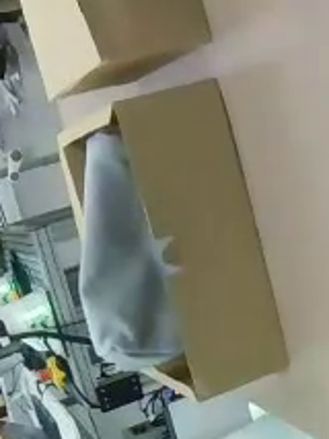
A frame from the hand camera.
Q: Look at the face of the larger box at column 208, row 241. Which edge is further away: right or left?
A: the right edge
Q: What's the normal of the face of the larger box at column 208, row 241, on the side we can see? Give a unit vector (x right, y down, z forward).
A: (0.34, -0.01, -0.94)
